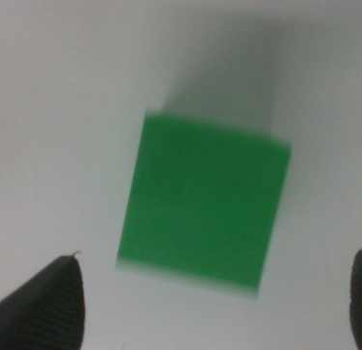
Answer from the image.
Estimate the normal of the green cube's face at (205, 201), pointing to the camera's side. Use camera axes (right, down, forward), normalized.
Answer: x=-0.03, y=0.13, z=-0.99
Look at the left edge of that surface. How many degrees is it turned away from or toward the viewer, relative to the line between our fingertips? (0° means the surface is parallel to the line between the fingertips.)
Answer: 1° toward
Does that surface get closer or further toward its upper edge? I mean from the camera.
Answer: closer
